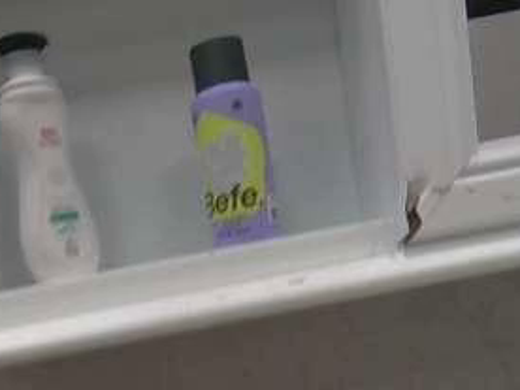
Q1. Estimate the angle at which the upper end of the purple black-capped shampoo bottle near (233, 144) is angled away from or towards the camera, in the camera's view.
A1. 14° away from the camera

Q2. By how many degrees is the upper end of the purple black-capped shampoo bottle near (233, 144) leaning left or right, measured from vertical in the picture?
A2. 7° left

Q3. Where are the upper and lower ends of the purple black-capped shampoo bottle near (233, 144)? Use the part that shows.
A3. (219, 37) and (246, 242)

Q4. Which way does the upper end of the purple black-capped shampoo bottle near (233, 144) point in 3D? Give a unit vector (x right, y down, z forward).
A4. x=-0.14, y=-0.97, z=0.17

